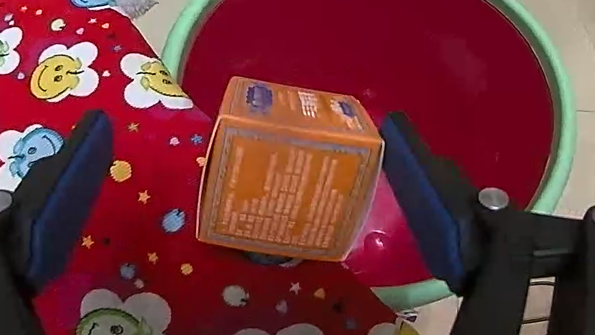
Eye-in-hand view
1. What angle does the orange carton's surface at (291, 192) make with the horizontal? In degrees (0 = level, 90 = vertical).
48 deg.
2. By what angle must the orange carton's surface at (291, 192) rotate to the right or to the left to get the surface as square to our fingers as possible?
Turn it 3 deg to the right.
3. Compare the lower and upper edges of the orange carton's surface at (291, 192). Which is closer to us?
The upper edge.
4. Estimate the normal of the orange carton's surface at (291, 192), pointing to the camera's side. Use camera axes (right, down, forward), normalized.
x=0.06, y=0.45, z=-0.89
